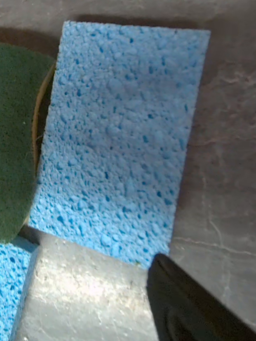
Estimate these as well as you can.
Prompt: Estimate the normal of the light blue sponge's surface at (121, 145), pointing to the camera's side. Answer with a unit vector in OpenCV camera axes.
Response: (0.00, 0.11, -0.99)

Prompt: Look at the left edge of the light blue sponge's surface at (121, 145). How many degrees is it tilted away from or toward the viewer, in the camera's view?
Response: 1 deg away from the viewer

